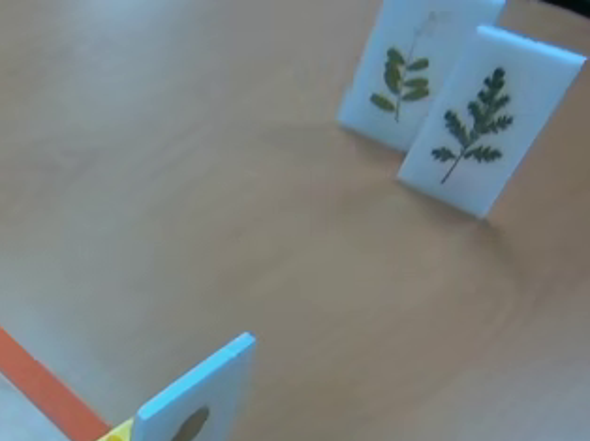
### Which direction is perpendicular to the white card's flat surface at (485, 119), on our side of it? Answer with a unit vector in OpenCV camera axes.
x=-0.47, y=0.39, z=-0.79

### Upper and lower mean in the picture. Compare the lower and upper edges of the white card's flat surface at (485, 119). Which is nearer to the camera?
upper

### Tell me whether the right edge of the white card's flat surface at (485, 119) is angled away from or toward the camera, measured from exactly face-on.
toward

